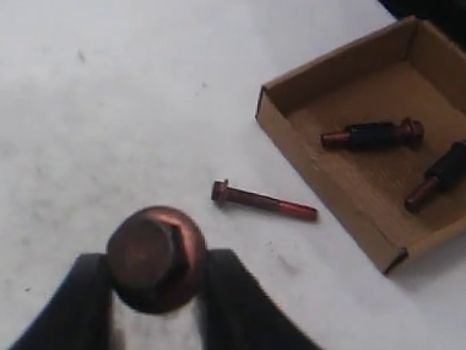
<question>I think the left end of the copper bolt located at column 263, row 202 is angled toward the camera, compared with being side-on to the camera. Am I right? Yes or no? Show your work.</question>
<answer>Ends: left column 212, row 190; right column 317, row 215
Axis, right to left (right, down, forward): (-0.97, -0.22, -0.09)
Result: Yes</answer>
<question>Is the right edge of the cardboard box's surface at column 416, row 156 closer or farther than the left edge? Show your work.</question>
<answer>Normal (right, down, forward): (0.12, -0.51, -0.85)
Result: Farther</answer>
